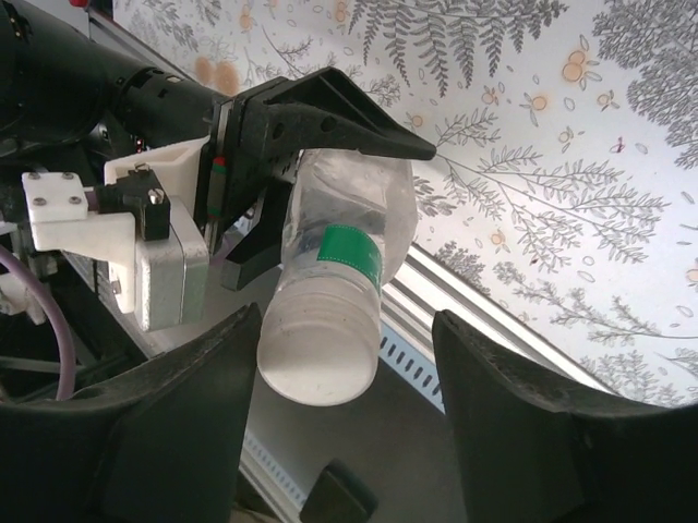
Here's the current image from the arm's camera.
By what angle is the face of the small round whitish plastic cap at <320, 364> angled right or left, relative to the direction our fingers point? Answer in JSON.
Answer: {"direction": "left", "degrees": 4}
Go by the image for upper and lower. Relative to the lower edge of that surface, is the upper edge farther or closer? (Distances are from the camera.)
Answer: Closer.
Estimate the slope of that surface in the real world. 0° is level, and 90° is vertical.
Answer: 35°.
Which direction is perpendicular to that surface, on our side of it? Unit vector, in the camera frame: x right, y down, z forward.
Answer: (-0.07, 0.41, -0.91)
